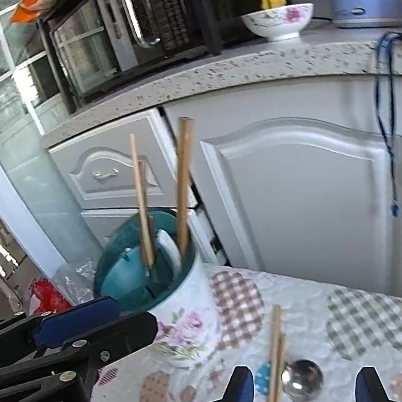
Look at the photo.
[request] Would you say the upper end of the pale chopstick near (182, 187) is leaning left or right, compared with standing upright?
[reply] right
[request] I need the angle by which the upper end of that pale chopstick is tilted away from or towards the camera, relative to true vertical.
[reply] 3 degrees away from the camera
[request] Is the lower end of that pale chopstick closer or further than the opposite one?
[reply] further
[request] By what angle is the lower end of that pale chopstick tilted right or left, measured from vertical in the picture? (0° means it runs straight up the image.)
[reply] 1 degree left
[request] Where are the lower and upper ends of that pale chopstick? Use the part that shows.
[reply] (182, 258) and (186, 117)
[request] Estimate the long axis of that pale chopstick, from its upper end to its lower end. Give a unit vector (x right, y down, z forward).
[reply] [-0.02, 0.93, 0.36]
